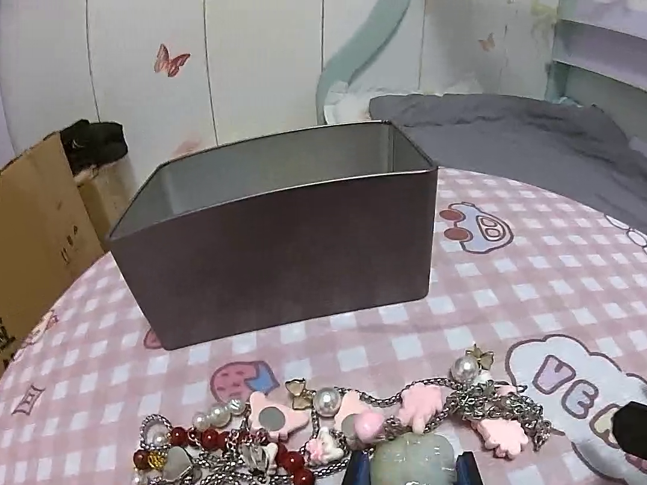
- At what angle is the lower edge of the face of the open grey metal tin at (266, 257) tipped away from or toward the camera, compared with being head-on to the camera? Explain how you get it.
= Normal (right, down, forward): x=0.10, y=0.51, z=-0.85
Result: 33° away from the camera
